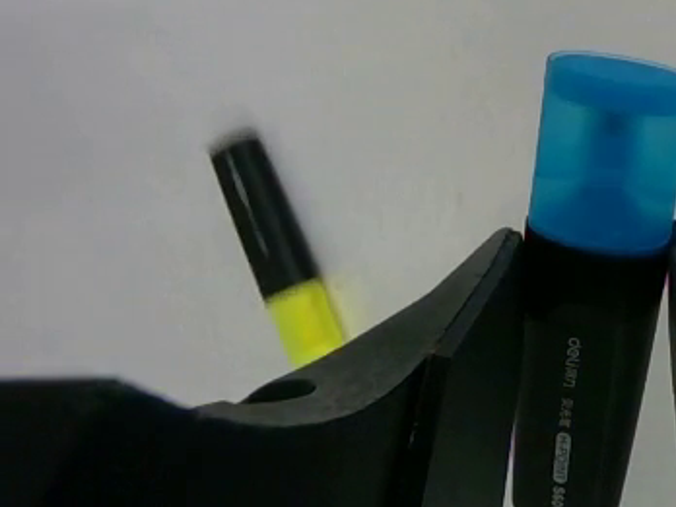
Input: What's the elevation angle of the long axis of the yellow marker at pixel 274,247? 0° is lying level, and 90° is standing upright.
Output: 2 deg
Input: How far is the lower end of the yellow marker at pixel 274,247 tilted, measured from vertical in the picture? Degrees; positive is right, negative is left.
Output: 23
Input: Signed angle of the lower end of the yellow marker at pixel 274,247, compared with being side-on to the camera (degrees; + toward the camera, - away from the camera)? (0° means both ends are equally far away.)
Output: 7
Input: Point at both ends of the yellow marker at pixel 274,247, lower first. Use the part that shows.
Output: 321,356 and 228,136
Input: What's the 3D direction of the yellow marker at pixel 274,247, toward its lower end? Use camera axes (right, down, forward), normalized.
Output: x=0.39, y=0.92, z=-0.08
